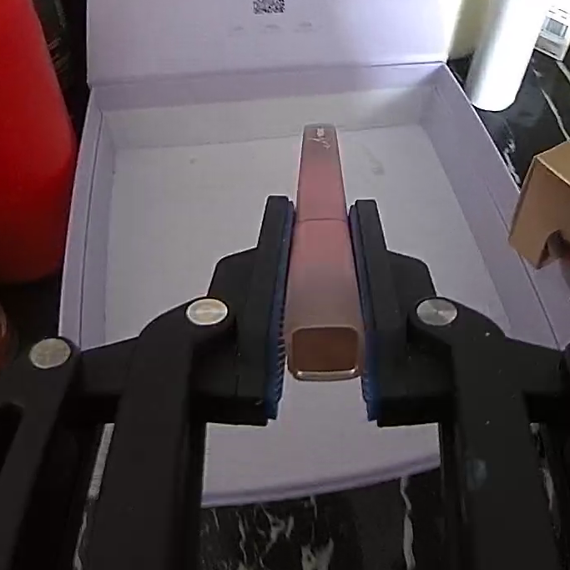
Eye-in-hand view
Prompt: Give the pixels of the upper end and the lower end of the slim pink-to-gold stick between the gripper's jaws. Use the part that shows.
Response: (318,125) and (324,380)

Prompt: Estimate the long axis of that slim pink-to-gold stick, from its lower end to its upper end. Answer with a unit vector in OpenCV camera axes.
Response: x=0.05, y=-0.63, z=0.78

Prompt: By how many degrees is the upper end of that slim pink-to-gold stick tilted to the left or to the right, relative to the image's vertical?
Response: Left by 1 degree.

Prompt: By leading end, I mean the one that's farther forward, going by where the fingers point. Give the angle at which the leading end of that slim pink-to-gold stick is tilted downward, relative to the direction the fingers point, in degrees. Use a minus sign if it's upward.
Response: -1

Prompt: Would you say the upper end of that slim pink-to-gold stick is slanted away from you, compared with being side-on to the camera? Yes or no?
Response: Yes.

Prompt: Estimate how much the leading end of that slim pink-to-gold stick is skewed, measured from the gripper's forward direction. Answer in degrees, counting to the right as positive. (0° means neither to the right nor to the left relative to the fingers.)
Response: 0

